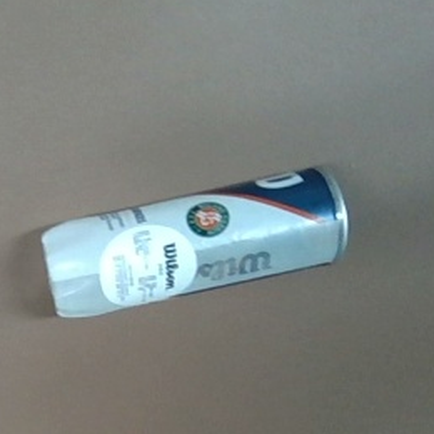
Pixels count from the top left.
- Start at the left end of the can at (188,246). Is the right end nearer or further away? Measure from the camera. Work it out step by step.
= Ends: right (346,211); left (49,278)
Axis, left to right (right, down, forward): [0.94, -0.19, 0.27]
Result: Further away.
